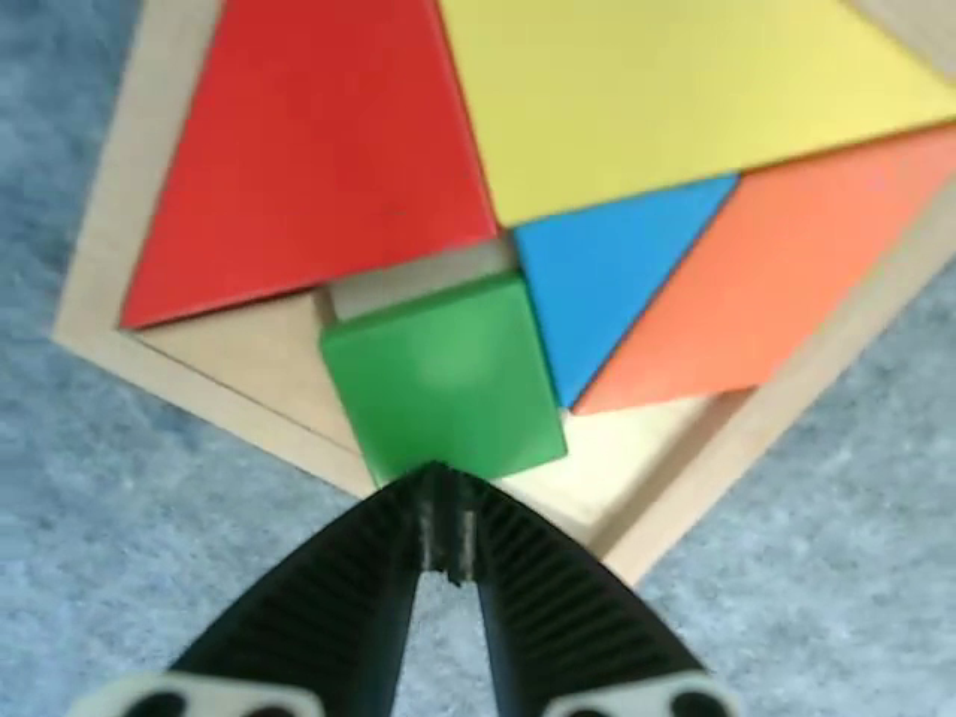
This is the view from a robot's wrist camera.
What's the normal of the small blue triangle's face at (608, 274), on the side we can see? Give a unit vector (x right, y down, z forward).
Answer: x=-0.11, y=0.48, z=-0.87
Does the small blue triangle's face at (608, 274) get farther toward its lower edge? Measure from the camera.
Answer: yep
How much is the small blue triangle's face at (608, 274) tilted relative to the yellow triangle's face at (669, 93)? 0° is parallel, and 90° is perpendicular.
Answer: 4°
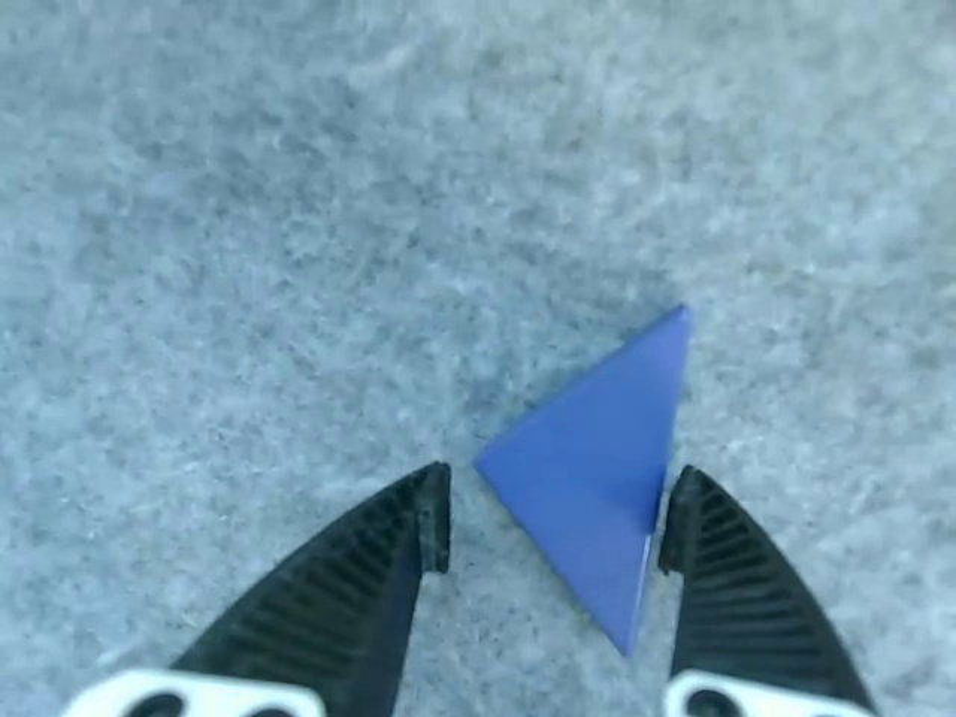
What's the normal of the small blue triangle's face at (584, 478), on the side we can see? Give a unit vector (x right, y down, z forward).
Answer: x=-0.14, y=0.17, z=-0.97
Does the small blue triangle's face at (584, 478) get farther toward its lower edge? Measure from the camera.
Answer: yep
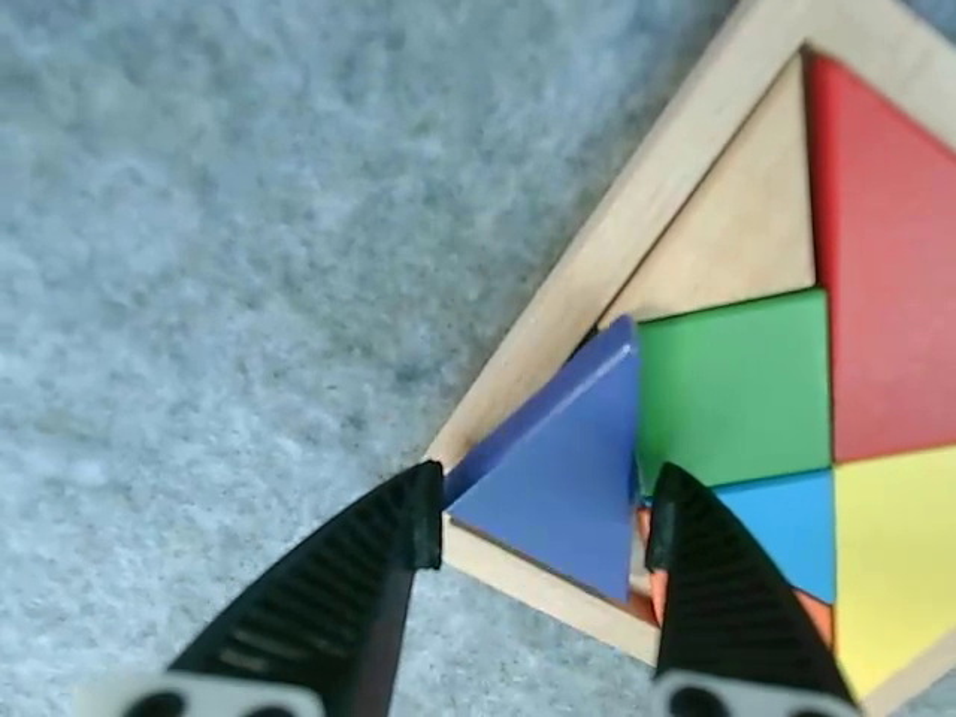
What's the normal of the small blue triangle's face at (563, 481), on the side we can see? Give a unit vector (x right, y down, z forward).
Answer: x=0.02, y=0.52, z=-0.85
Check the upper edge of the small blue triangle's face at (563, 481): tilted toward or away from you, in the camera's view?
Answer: toward me
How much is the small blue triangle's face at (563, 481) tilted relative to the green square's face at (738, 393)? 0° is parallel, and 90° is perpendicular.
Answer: 7°
